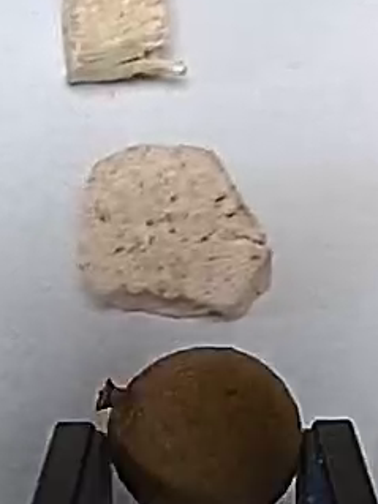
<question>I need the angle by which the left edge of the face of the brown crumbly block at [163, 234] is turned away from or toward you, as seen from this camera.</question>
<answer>Away by 8 degrees</answer>
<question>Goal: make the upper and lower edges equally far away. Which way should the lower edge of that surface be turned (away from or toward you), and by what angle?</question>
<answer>Turn it away from me by 8 degrees</answer>
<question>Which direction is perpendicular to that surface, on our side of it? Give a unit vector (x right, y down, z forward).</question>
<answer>x=-0.11, y=-0.12, z=-0.99</answer>
